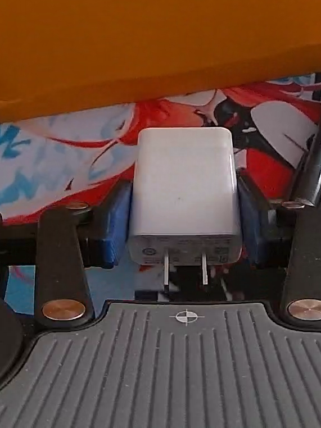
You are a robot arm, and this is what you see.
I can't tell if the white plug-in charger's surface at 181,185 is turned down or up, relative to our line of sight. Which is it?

Up

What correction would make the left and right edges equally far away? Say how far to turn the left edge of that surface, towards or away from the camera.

Turn it 2° towards the camera

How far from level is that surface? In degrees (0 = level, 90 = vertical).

6°

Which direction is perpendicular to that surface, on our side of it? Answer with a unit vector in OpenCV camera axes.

x=-0.07, y=-0.56, z=-0.83

